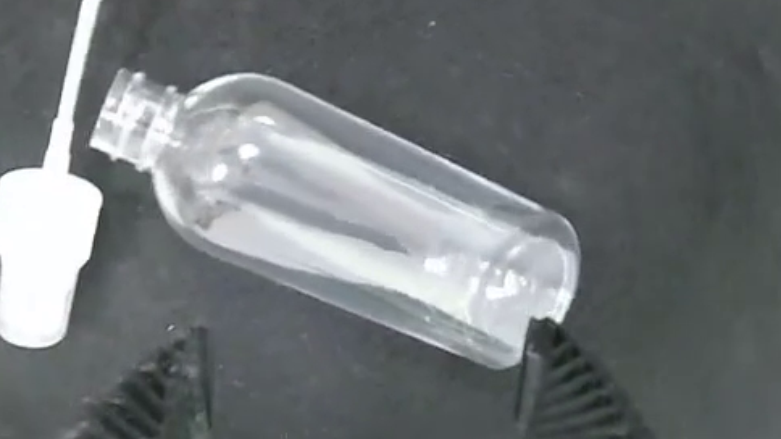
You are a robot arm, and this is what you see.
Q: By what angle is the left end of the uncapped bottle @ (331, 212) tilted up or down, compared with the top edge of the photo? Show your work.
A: Ends: left (103, 103); right (562, 321)
Result: 25° up.
